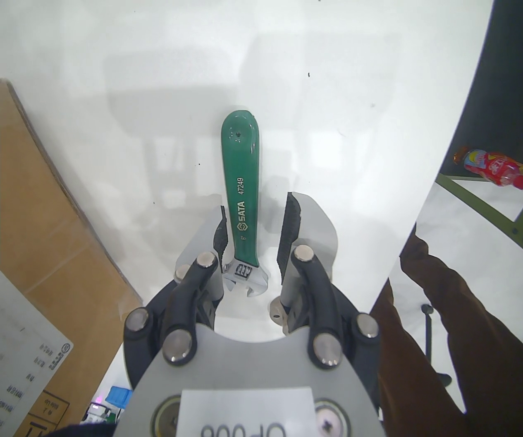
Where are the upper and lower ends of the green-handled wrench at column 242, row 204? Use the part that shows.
column 239, row 110 and column 246, row 296
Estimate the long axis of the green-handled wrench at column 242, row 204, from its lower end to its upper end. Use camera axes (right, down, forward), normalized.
(0.02, -0.82, -0.57)
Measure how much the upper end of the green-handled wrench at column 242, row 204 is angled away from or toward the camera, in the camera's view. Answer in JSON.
{"direction": "toward", "degrees": 39}
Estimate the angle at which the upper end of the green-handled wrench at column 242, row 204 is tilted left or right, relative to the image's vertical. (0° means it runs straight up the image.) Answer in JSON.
{"direction": "left", "degrees": 2}
